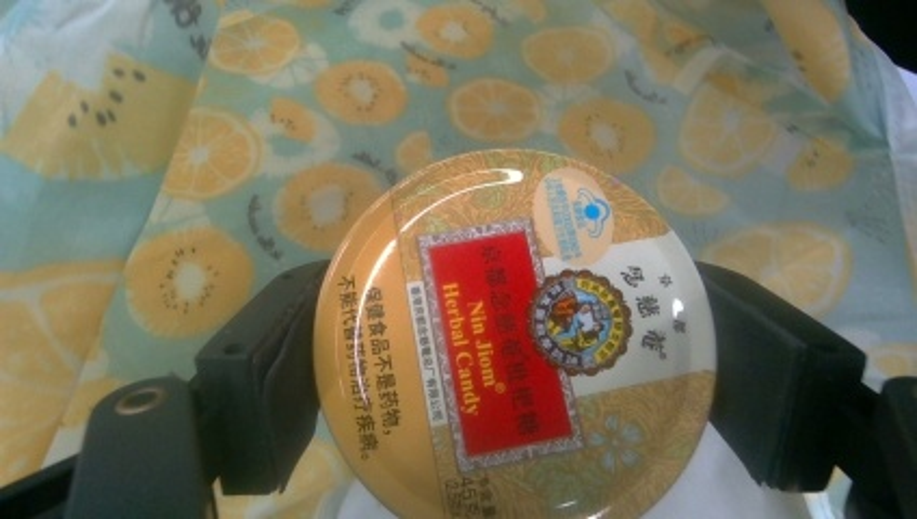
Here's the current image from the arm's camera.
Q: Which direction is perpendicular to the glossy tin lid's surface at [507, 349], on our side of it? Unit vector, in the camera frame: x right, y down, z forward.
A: x=0.03, y=-0.20, z=-0.98
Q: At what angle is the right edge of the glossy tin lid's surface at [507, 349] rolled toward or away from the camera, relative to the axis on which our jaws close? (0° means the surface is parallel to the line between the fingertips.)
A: Away by 2°.
